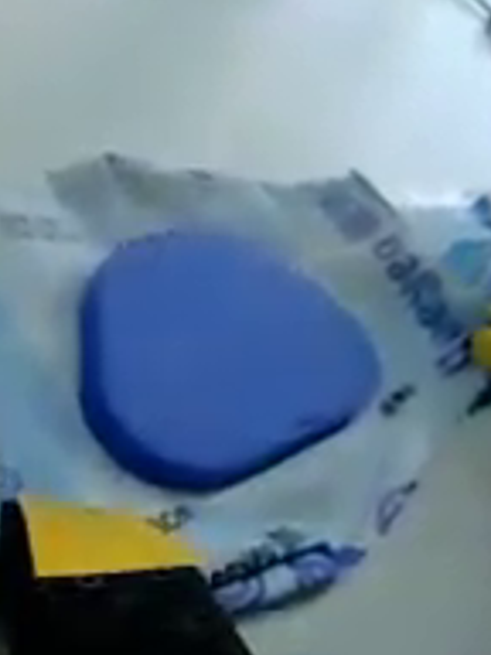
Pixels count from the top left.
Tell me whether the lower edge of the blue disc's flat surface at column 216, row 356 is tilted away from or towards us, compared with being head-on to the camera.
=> Towards.
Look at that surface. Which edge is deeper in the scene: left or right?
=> Right.
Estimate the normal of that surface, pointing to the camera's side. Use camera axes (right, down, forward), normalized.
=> x=0.58, y=-0.56, z=-0.59
